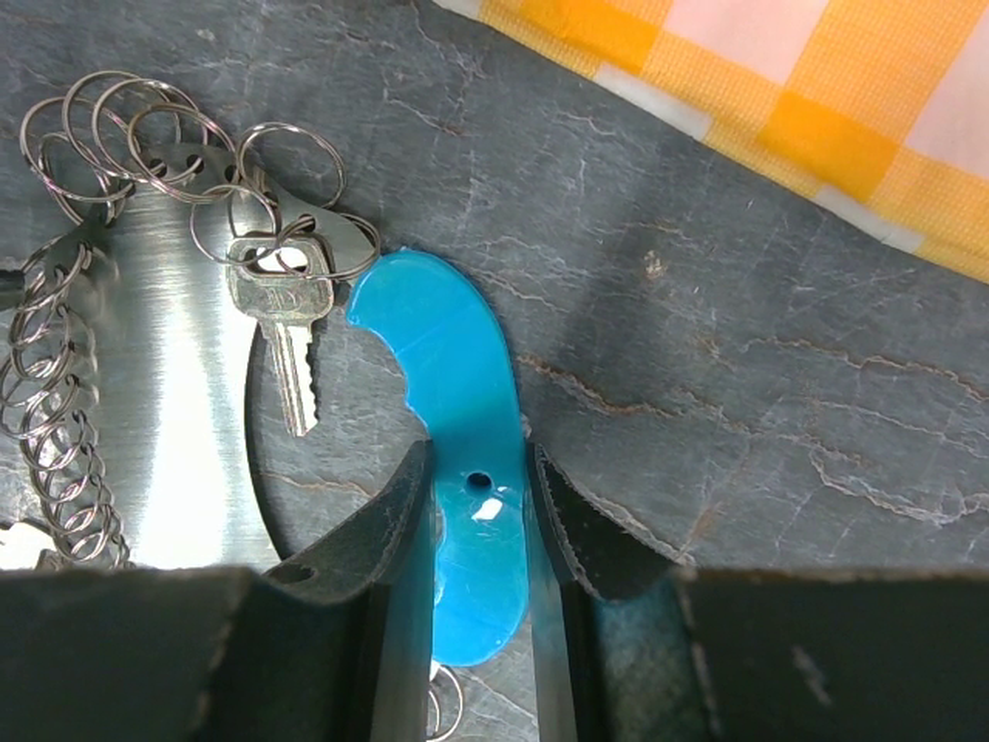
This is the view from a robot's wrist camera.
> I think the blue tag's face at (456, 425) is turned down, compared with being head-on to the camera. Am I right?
yes
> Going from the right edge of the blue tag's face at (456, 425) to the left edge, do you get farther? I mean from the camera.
yes
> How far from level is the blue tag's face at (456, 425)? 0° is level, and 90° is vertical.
1 deg
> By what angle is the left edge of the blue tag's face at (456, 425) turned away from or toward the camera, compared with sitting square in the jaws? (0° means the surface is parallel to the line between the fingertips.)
8 deg away from the camera
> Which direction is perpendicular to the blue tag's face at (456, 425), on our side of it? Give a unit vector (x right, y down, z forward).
(-0.12, 0.30, -0.95)
